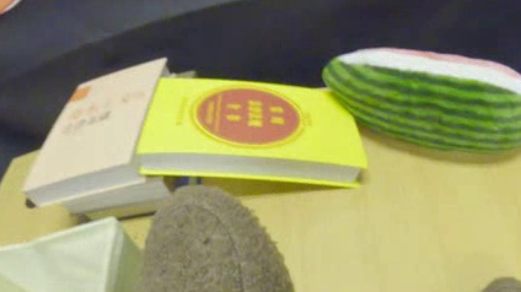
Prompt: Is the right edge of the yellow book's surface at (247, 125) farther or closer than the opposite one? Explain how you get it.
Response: Normal (right, down, forward): (0.15, -0.75, -0.65)
Result: Farther.

